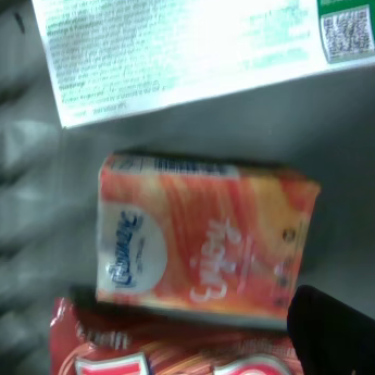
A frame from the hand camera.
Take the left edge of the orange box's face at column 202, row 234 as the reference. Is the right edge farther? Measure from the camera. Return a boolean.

True

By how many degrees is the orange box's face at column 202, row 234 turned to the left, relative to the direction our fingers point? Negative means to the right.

4

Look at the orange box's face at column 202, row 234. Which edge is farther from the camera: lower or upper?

Lower.

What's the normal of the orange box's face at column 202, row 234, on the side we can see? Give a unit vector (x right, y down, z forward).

(0.11, 0.23, -0.97)

